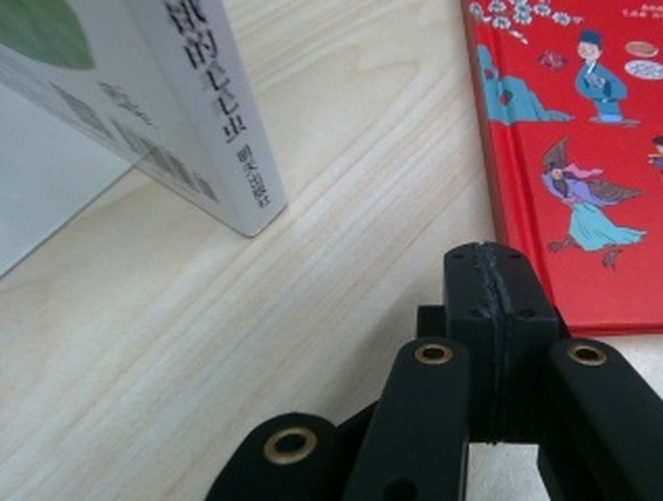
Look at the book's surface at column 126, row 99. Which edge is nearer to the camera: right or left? Right
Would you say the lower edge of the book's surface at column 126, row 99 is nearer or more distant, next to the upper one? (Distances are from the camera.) More distant
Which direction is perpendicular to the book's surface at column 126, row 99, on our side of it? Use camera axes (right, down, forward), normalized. x=-0.59, y=0.74, z=-0.33
